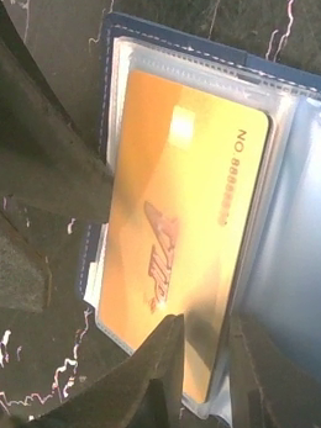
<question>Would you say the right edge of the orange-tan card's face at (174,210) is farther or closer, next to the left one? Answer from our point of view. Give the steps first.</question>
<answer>Normal (right, down, forward): x=-0.71, y=0.10, z=-0.69
Result: Closer</answer>
